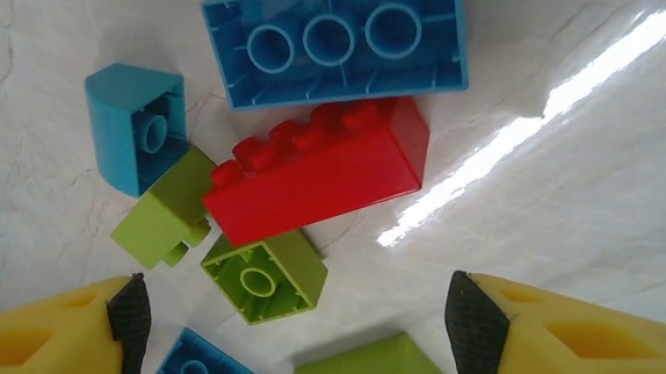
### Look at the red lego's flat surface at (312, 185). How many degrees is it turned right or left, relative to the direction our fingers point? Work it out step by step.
Normal (right, down, forward): [-0.25, 0.54, -0.80]
Fingers: [-0.08, -0.56, 0.83]
Result: 19 degrees left.

